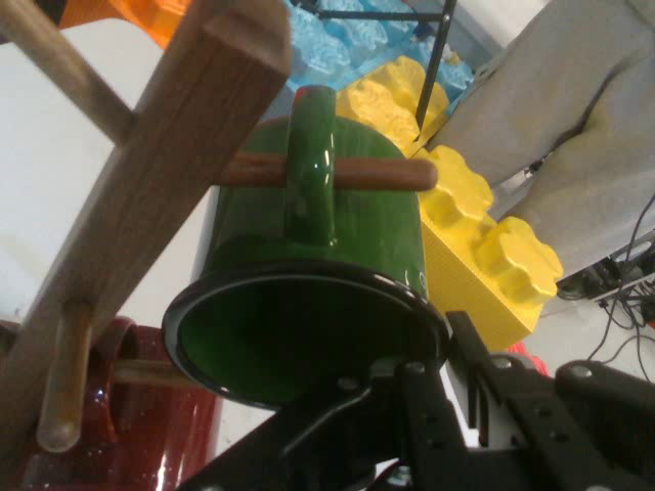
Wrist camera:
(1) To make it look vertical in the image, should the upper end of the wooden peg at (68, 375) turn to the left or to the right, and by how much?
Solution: Turn it left by 8 deg
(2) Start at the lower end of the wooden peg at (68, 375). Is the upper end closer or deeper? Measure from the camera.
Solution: Deeper
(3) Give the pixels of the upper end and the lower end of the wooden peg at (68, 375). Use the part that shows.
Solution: (78, 302) and (57, 451)
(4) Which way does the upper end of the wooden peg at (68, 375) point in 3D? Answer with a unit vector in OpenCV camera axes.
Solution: (-0.28, -0.38, 0.88)
